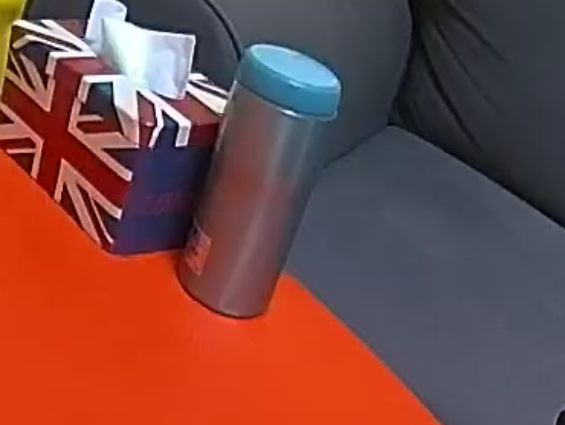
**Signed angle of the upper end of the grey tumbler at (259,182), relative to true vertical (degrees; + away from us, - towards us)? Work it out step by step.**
Ends: upper (301,53); lower (211,309)
Axis, lower to upper (right, down, forward): x=0.36, y=-0.84, z=-0.41
Up: x=0.34, y=-0.85, z=-0.40
Result: -1

